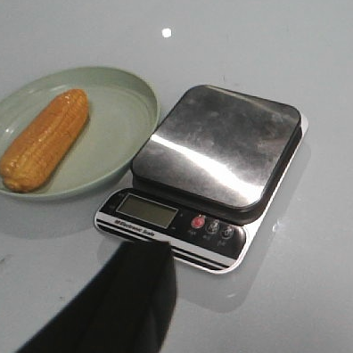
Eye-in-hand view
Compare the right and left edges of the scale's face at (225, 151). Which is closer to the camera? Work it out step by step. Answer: Normal (right, down, forward): x=-0.19, y=-0.63, z=-0.75
Result: The right edge
